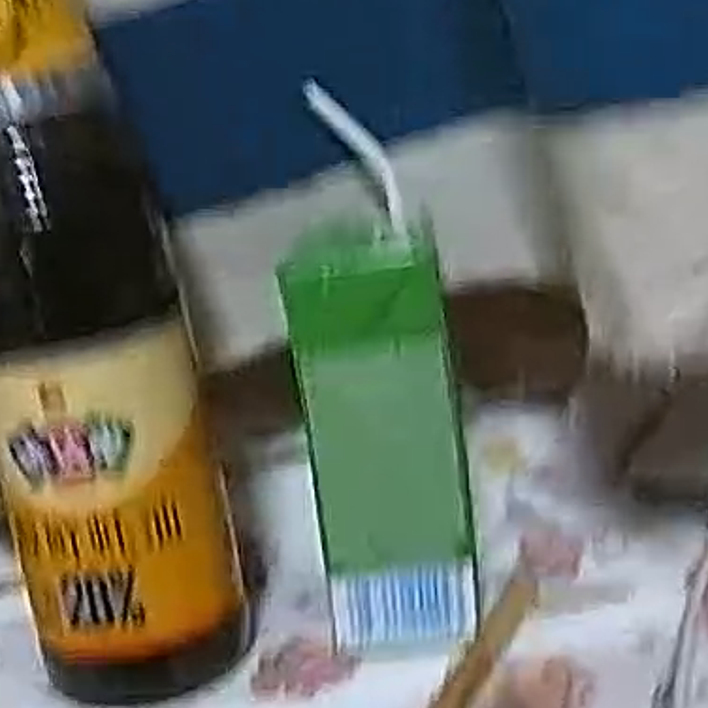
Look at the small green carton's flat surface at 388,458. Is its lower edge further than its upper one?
yes
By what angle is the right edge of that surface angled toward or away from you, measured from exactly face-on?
toward by 1 deg
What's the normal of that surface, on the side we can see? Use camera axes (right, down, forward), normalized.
x=-0.03, y=0.23, z=-0.97
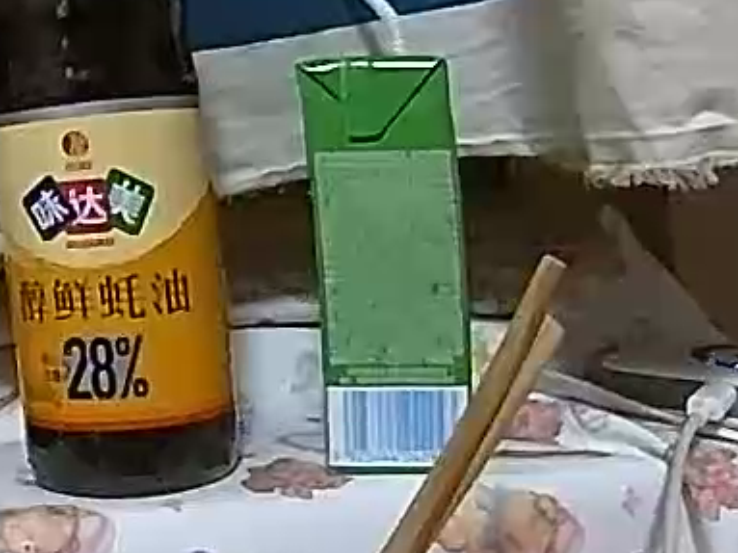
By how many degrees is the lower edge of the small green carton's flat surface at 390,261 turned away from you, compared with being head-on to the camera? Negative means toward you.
4
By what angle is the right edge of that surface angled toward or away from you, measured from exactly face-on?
away by 3 deg
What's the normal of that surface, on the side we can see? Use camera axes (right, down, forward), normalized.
x=0.03, y=0.08, z=-1.00
